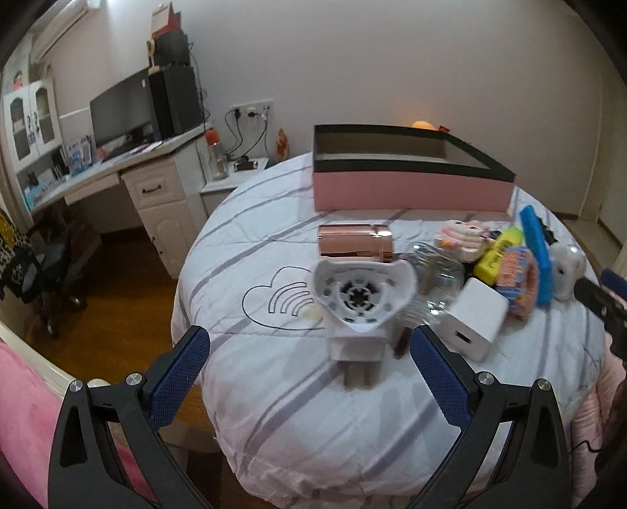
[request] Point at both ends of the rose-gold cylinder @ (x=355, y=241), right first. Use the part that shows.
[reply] (x=393, y=243) and (x=317, y=239)
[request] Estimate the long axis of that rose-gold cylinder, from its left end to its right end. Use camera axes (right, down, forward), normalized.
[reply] x=0.99, y=0.05, z=-0.13
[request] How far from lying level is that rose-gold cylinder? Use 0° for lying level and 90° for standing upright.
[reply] 2 degrees.
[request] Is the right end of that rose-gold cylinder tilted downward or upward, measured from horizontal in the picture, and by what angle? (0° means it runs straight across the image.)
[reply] Down by 3 degrees.
